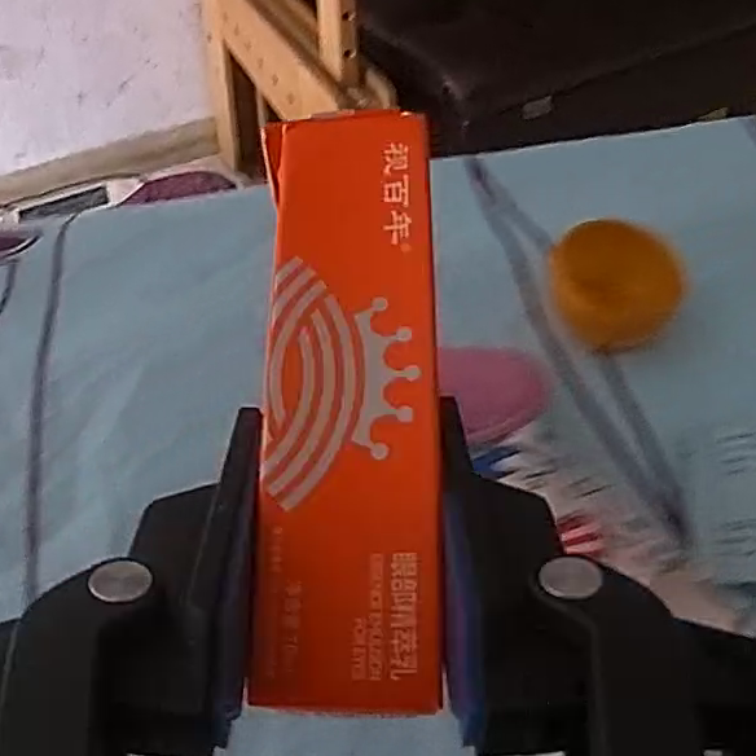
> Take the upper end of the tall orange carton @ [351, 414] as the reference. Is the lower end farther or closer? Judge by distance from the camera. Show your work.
Ends: lower [351, 716]; upper [349, 110]
Axis, upper to lower (right, down, forward): [0.02, 0.92, -0.39]
Result: closer
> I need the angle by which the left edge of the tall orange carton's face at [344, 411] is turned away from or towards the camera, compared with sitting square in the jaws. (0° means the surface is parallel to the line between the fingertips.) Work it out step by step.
Normal (right, down, forward): [-0.03, -0.39, -0.92]
Line between the fingertips: [1.00, 0.00, 0.06]
Result: 5 deg away
